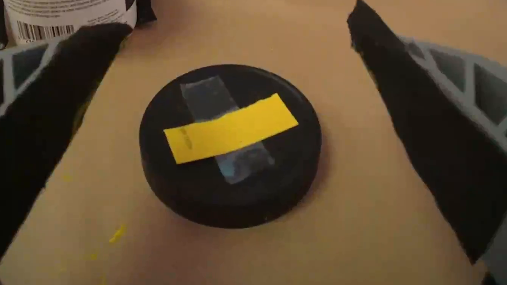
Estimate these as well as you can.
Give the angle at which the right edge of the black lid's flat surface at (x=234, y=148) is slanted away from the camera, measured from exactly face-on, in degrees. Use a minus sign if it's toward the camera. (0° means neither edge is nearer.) 2
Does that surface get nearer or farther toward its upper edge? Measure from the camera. Farther
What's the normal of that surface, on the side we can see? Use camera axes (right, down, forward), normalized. [0.05, -0.63, -0.78]
